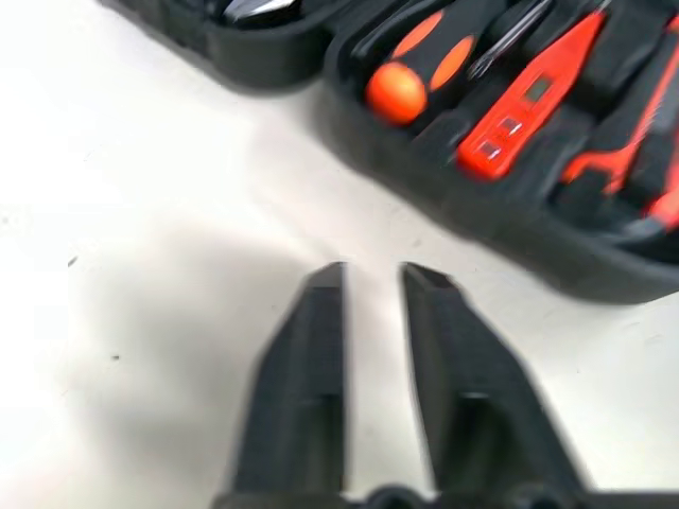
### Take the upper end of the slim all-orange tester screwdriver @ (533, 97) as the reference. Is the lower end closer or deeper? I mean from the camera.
closer

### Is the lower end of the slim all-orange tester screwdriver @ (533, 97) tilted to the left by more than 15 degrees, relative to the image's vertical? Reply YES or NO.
YES

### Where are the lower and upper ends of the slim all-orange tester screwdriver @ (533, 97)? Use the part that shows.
(472, 171) and (609, 3)

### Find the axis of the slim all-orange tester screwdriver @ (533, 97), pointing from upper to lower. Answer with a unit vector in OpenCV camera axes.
x=-0.61, y=0.68, z=-0.41

